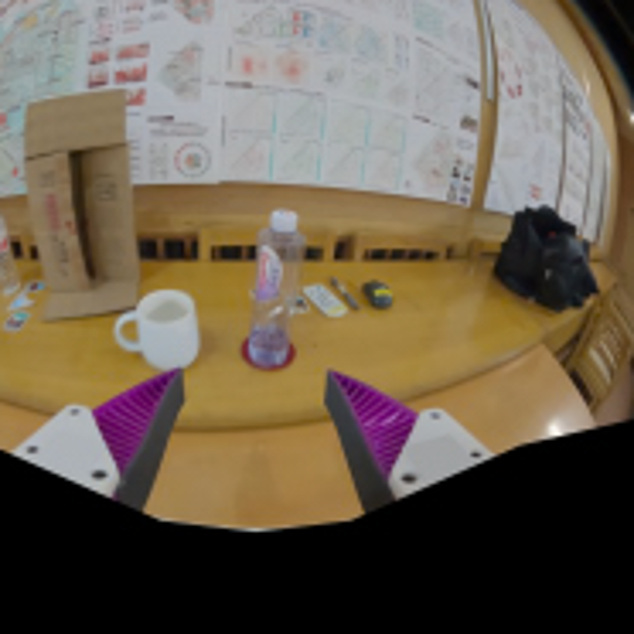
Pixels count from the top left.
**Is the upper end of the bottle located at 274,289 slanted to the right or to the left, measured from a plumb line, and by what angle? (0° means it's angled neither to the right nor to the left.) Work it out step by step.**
Ends: upper 283,212; lower 265,366
Axis, lower to upper (right, down, forward): (0.17, -0.78, -0.60)
Up: (0.18, -0.79, -0.59)
Result: 0 degrees

